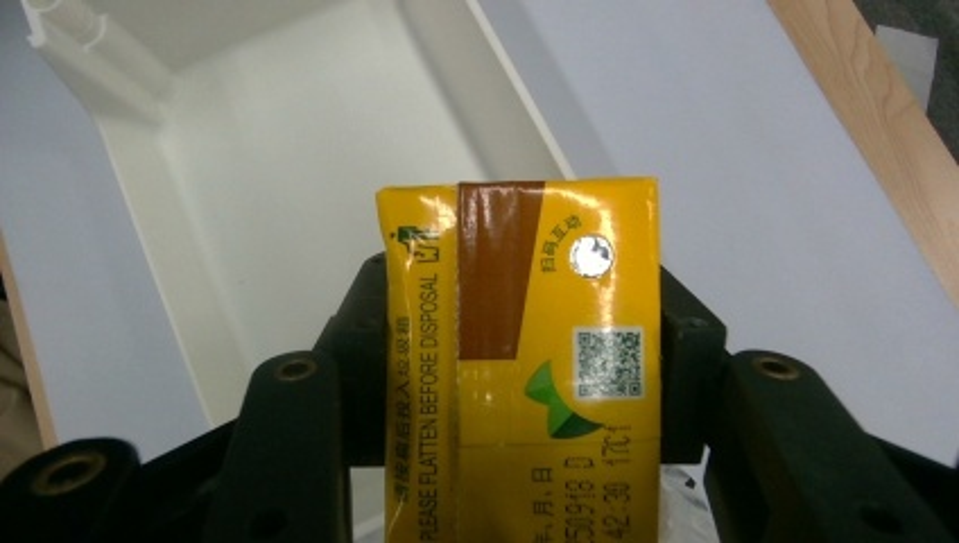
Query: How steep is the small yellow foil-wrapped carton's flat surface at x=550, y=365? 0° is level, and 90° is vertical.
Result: 10°
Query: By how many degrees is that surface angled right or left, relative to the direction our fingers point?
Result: 1° right
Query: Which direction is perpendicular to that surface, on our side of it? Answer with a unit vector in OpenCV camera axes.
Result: x=0.02, y=-0.01, z=-1.00
